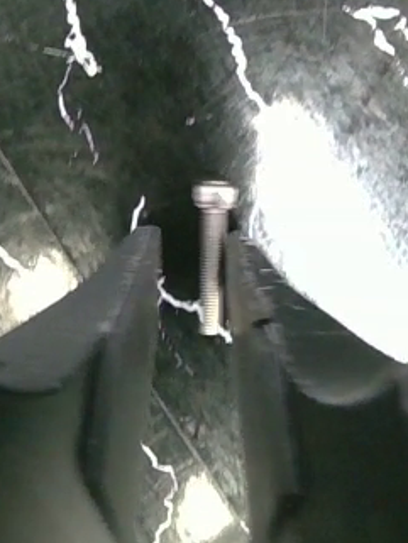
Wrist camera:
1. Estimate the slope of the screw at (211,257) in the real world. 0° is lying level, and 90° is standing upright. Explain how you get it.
Ends: upper (215,181); lower (207,335)
Axis, lower to upper (right, down, forward): x=0.04, y=-0.94, z=-0.34
Up: x=0.03, y=0.27, z=-0.96
Result: 4°.
